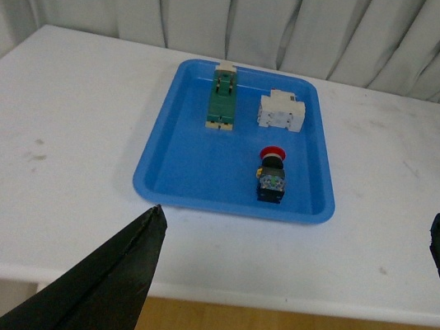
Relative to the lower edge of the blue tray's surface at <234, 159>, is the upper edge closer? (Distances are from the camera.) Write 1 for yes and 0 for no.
0
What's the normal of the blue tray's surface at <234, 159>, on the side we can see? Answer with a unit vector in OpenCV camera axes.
(0.11, -0.65, -0.75)
